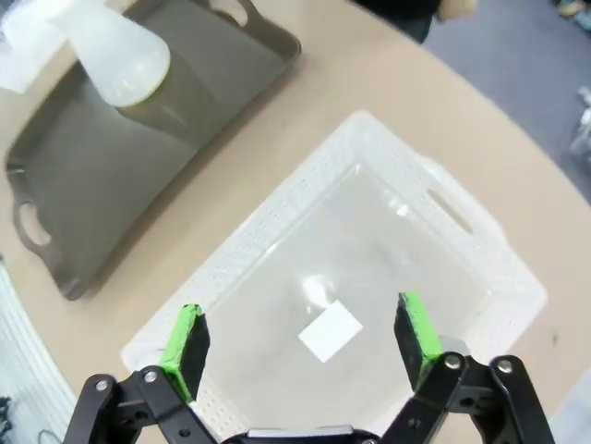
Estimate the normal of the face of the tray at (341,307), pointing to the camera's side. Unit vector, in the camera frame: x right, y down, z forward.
[-0.14, -0.14, -0.98]
